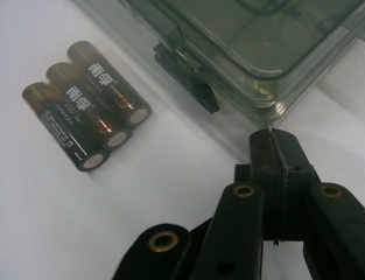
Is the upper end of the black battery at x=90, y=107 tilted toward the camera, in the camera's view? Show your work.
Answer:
Ends: upper x=54, y=65; lower x=121, y=144
Axis, lower to upper (right, down, forward): x=-0.62, y=-0.70, z=0.35
Result: no
